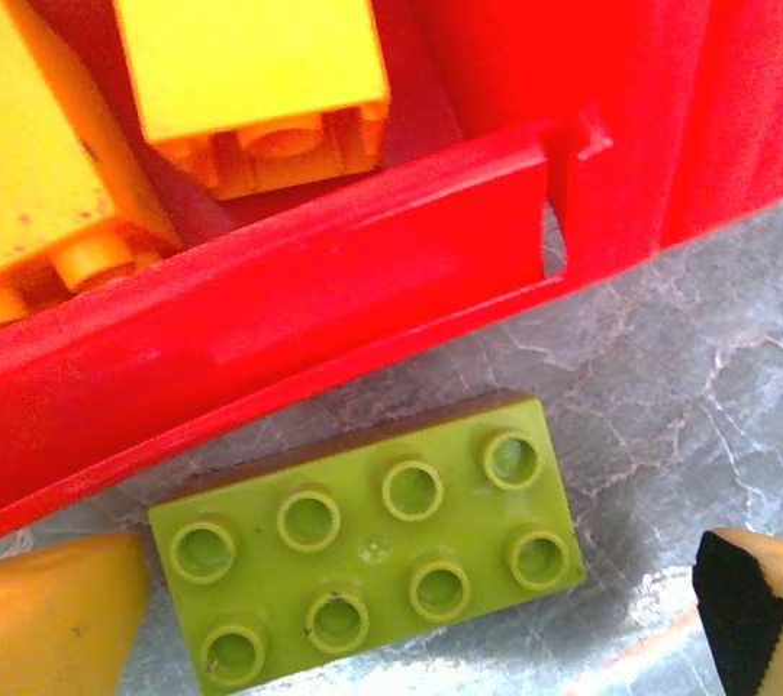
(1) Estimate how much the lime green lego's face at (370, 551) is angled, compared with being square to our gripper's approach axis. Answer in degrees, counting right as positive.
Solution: 8
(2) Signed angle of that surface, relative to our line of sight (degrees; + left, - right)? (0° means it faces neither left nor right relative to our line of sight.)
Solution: -2
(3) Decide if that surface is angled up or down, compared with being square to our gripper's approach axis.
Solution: Up.
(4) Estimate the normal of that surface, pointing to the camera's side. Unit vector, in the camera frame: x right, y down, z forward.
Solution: [0.07, 0.01, -1.00]
